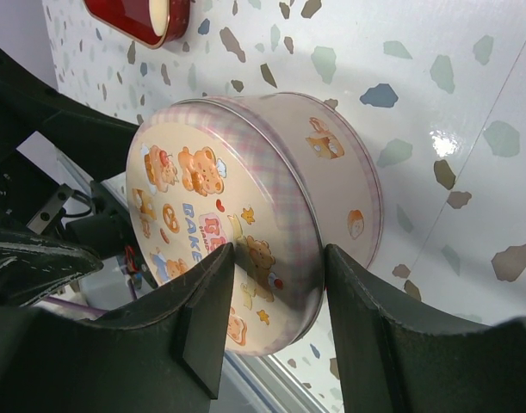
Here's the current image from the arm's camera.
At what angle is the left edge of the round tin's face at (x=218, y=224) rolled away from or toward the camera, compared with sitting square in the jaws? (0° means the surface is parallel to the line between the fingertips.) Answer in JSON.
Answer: {"direction": "away", "degrees": 39}
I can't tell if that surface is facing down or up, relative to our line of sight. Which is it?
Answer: Down
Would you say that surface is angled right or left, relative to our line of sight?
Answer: Left
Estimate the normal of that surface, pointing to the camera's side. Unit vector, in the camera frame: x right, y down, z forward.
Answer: [-0.66, 0.30, -0.69]
